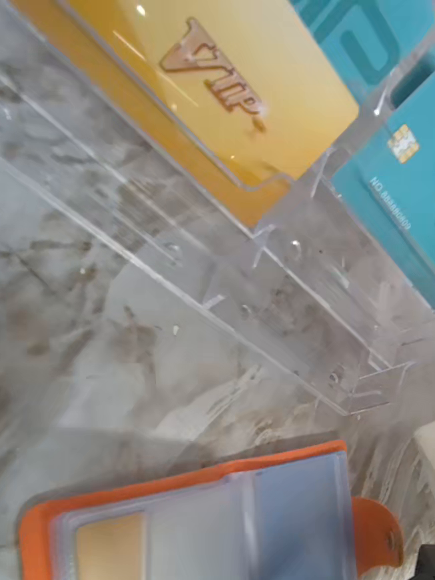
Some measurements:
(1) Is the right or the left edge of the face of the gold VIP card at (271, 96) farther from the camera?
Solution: the right edge
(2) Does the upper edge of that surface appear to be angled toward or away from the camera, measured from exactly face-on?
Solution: toward the camera
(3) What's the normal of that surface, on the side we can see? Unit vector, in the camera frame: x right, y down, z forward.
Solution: x=0.26, y=0.70, z=-0.66
